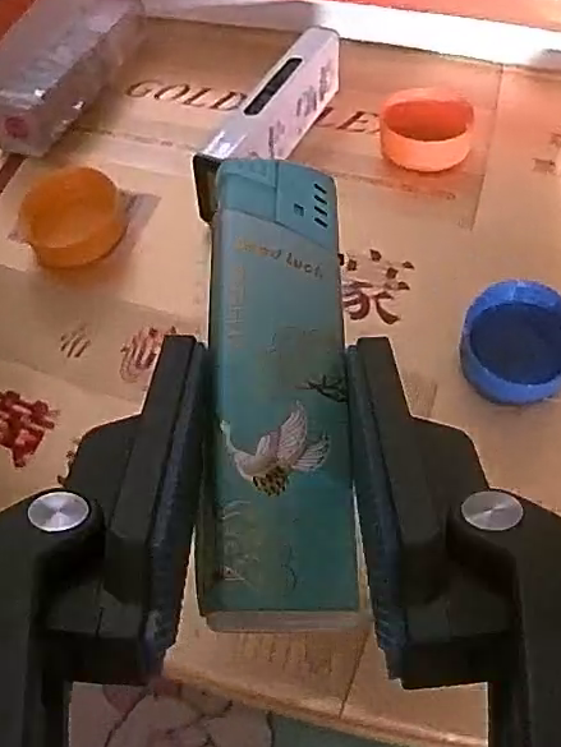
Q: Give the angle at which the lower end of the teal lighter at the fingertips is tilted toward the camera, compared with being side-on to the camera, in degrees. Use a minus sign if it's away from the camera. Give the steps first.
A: Ends: lower (284, 631); upper (268, 156)
Axis, upper to lower (right, down, forward): [0.03, 0.89, -0.46]
Result: 28
